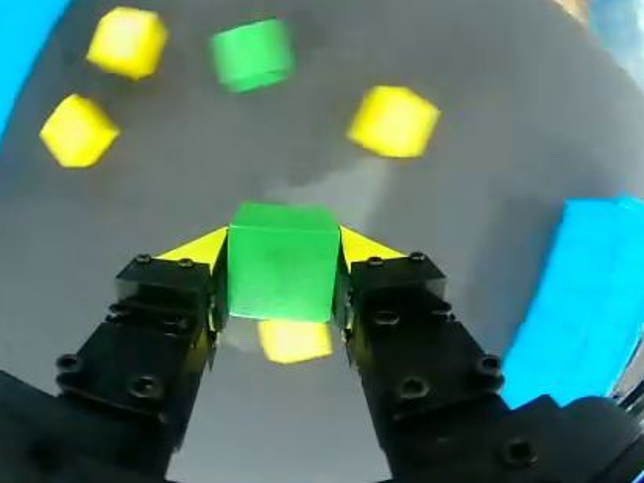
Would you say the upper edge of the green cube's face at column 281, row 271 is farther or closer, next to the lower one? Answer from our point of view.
closer
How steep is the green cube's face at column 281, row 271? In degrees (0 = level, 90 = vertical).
4 degrees
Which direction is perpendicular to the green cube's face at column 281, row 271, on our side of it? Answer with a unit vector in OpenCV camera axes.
[0.07, 0.27, -0.96]
